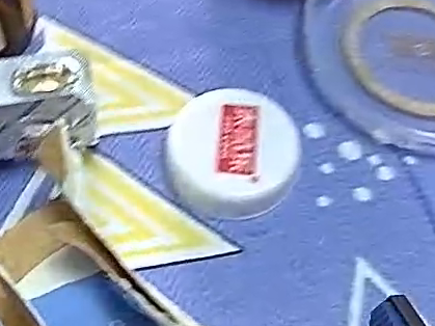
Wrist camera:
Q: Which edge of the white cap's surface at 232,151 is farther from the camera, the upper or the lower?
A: the upper edge
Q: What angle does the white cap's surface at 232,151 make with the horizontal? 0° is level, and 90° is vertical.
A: 1 deg
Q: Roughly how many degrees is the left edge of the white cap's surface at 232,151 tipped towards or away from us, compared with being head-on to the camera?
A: 5 deg towards us
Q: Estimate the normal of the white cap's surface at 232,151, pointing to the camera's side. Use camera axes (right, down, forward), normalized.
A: x=0.05, y=-0.51, z=-0.86
